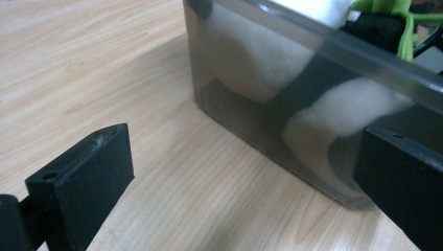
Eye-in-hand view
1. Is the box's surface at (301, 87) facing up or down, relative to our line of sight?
down
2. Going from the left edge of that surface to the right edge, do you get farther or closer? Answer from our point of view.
closer
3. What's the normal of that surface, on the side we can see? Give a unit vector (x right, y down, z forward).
(-0.62, 0.61, -0.50)
